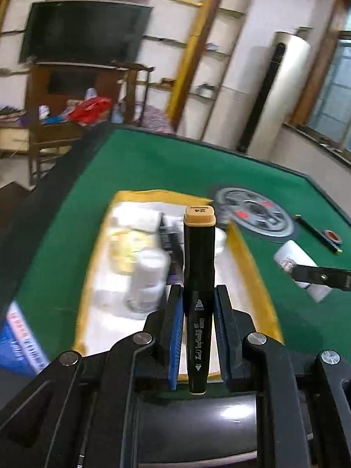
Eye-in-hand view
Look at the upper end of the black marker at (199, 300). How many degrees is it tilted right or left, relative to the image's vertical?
0°

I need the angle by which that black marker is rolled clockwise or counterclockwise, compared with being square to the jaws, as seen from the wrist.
0°

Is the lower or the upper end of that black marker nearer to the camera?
upper

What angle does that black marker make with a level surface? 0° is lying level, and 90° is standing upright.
54°

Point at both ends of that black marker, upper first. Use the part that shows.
(199, 205) and (198, 394)

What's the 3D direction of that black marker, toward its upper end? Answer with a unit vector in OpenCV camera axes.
x=0.00, y=-1.00, z=-0.08

